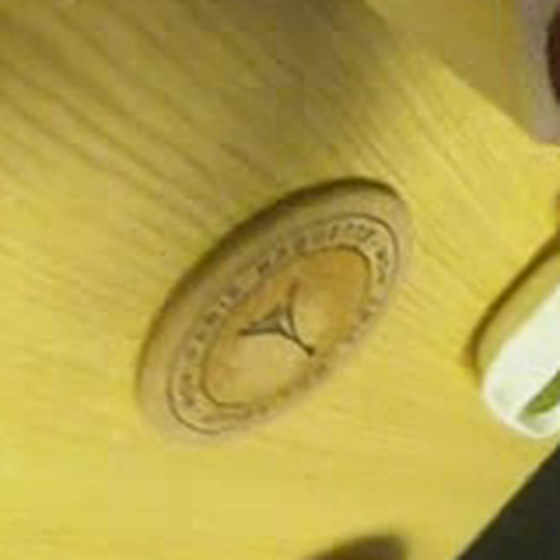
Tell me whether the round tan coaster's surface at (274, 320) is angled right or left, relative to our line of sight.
Right
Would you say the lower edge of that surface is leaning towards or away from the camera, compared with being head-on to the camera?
Away
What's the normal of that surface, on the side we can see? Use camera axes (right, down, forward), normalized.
(0.69, 0.49, -0.54)
